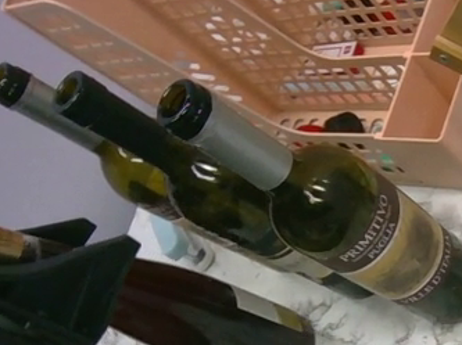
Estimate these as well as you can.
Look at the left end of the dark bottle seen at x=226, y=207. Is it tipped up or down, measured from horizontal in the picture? Up
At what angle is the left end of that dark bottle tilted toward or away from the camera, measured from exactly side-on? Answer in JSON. {"direction": "toward", "degrees": 30}
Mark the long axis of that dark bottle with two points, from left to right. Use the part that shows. x=65, y=78 and x=356, y=310
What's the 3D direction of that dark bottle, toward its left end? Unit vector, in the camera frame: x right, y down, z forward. [-0.67, -0.59, -0.45]
